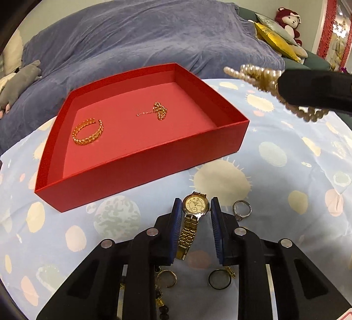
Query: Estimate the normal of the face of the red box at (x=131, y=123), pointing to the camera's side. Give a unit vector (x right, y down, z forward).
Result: (-0.03, -0.61, -0.79)
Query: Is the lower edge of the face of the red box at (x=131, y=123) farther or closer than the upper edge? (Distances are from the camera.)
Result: closer
